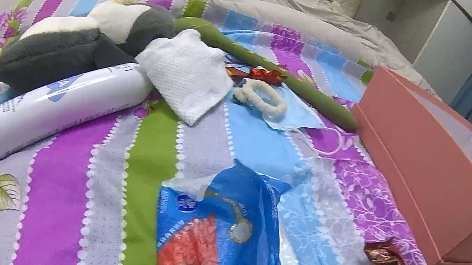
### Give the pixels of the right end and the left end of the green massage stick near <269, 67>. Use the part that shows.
<355, 130> and <175, 18>

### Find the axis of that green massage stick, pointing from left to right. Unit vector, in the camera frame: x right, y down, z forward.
x=0.70, y=0.58, z=-0.41

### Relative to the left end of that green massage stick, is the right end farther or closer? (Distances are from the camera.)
Closer.

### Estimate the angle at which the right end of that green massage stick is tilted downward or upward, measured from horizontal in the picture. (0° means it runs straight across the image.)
32 deg downward.

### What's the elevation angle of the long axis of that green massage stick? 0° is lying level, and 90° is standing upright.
2 deg.

